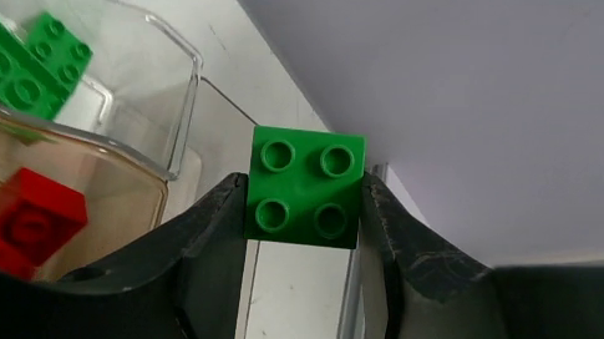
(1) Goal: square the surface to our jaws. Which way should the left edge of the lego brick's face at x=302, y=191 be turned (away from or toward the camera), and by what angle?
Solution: turn it away from the camera by 1 deg
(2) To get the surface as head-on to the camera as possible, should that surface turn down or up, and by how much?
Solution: turn it up by 4 deg
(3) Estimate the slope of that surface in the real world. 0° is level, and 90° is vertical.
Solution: 62 deg
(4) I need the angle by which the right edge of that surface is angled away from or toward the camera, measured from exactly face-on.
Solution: toward by 2 deg
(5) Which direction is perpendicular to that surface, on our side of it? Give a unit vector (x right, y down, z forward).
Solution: (-0.03, 0.03, -1.00)
